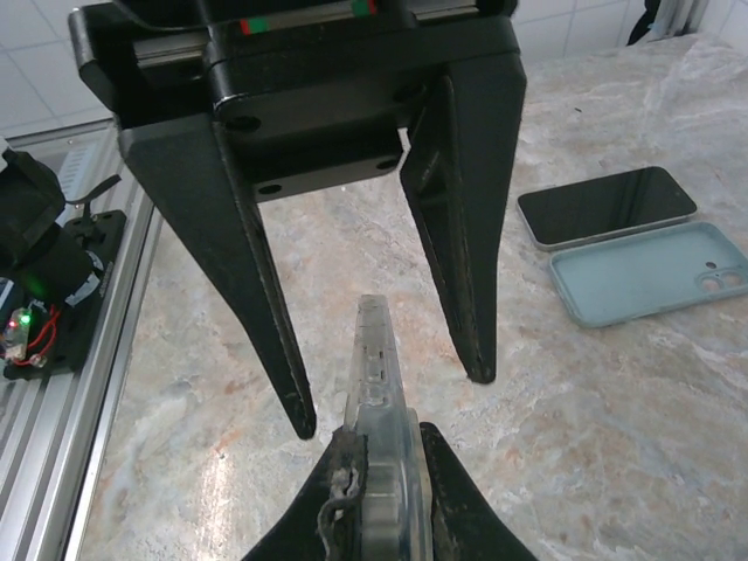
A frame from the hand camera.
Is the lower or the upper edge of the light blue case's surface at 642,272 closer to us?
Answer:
Lower
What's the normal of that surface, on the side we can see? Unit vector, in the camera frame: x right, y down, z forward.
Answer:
(-0.15, -0.60, -0.79)
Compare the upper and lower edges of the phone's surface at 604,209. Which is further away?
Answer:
Upper
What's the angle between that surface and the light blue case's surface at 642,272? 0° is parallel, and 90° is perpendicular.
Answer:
1 degree
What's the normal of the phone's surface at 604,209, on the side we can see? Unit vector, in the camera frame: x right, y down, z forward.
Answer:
(-0.16, -0.60, -0.78)
